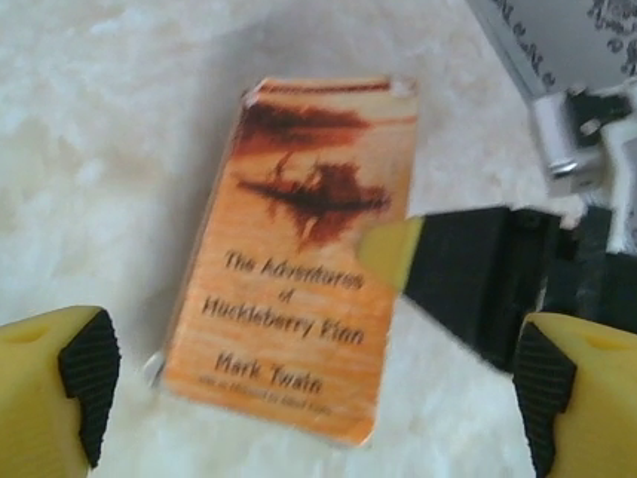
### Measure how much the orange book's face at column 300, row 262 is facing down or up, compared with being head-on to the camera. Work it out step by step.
Normal (right, down, forward): (-0.18, -0.22, -0.96)
Result: Up by 11 degrees

